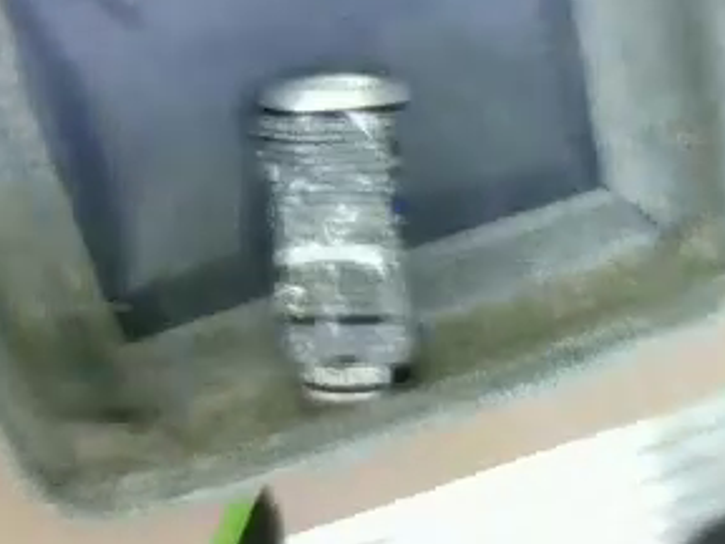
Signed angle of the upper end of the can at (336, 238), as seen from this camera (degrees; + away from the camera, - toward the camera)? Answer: -20
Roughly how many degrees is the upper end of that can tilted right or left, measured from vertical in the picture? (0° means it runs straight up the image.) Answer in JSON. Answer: {"direction": "left", "degrees": 5}
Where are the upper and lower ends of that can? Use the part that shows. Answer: (323, 74) and (351, 401)
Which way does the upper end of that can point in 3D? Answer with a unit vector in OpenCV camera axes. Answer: [-0.07, -0.92, -0.37]
